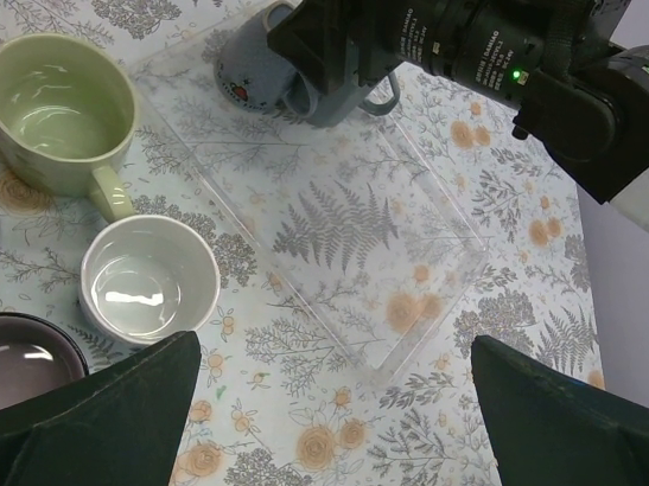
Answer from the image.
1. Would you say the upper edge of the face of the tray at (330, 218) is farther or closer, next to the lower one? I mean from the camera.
farther
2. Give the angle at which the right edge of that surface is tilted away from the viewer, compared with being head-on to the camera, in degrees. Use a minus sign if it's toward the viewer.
31
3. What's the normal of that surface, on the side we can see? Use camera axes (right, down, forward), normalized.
(0.48, -0.23, -0.85)
